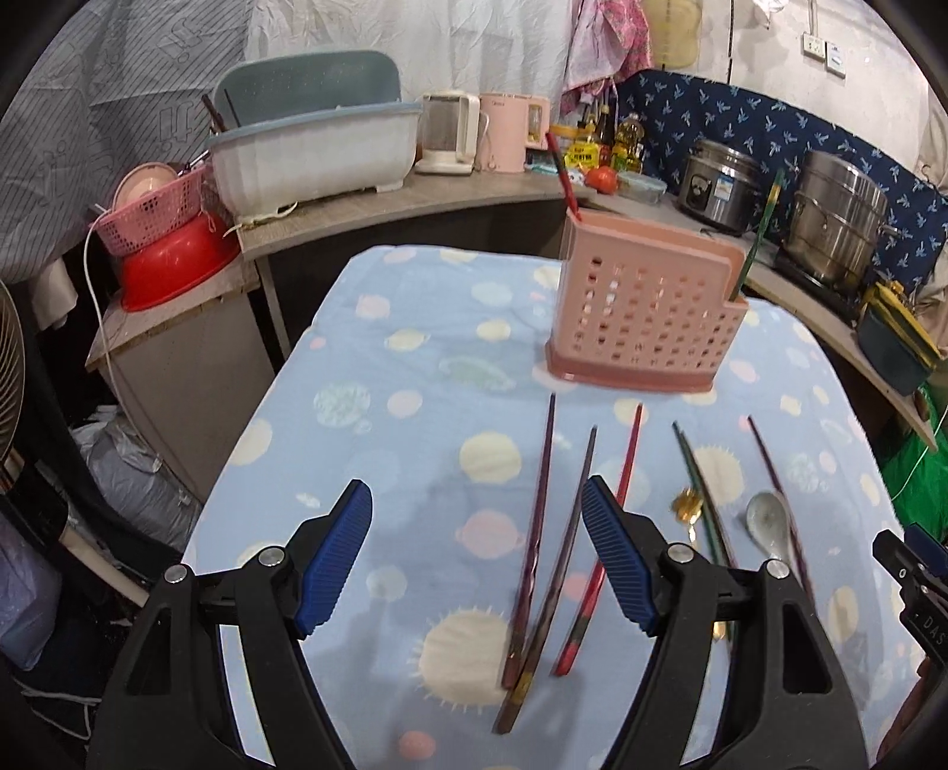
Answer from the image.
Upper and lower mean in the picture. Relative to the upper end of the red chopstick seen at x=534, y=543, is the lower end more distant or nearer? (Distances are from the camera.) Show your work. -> Ends: lower x=505, y=689; upper x=552, y=394
Axis, upper to lower (right, down, forward): x=-0.22, y=0.66, z=-0.72
Result: nearer
